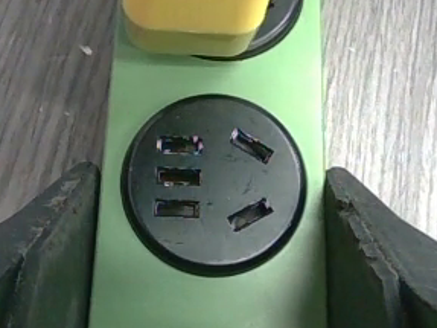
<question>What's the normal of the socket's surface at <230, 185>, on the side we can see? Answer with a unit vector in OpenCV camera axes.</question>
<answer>[0.11, -0.25, -0.96]</answer>
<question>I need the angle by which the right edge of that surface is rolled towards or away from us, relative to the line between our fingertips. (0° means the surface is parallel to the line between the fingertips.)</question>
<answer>Away from us by 6 degrees.</answer>
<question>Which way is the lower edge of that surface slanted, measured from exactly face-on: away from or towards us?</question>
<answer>Towards us.</answer>
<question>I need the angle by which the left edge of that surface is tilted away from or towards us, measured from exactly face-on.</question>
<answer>Towards us by 8 degrees.</answer>
